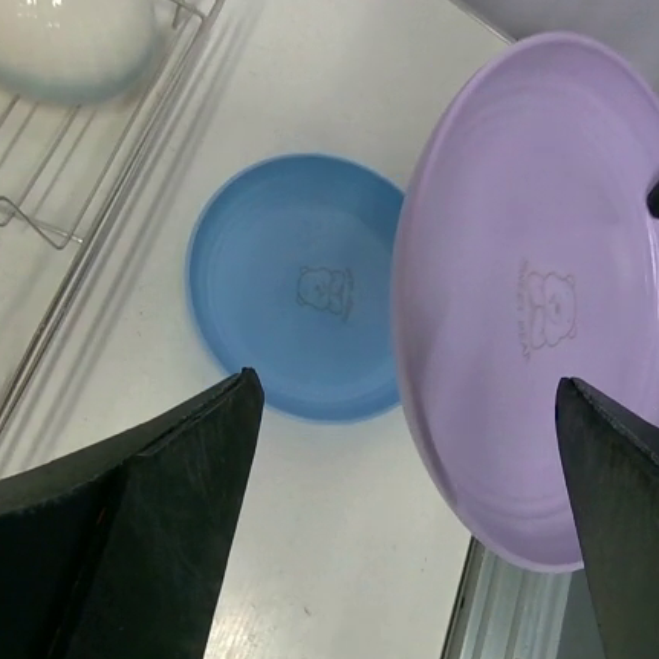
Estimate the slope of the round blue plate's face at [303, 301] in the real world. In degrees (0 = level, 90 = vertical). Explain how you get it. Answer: Normal (right, down, forward): (0.34, -0.19, -0.92)
Up: (0.33, -0.19, -0.92)
Result: 1 degree.
